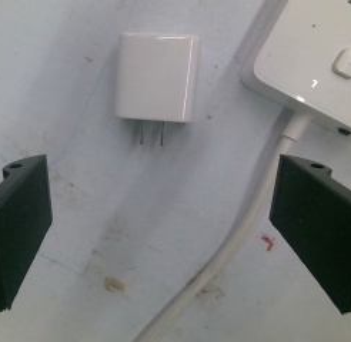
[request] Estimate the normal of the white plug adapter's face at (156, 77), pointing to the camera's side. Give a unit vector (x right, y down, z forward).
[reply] (-0.01, 0.14, -0.99)
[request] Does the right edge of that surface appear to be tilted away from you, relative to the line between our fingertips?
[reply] No
